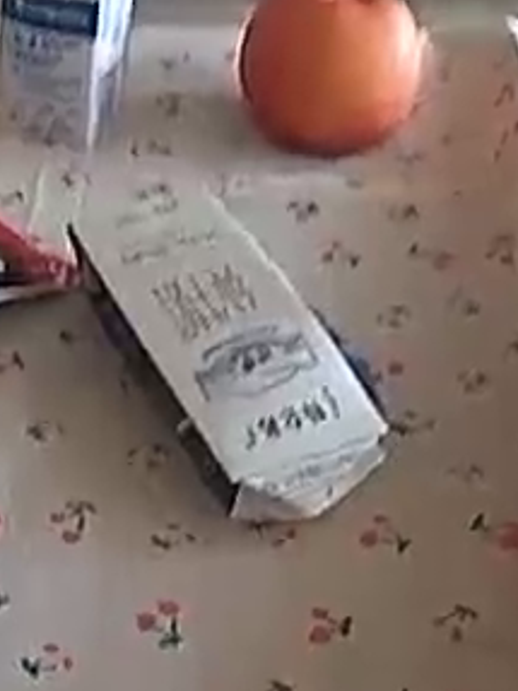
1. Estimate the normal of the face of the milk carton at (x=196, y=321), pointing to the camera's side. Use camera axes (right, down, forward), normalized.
(-0.04, -0.68, -0.73)
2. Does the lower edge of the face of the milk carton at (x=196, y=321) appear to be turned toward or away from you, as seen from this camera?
Toward me
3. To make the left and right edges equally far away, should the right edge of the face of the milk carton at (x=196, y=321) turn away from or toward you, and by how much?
Turn it 5° away from me
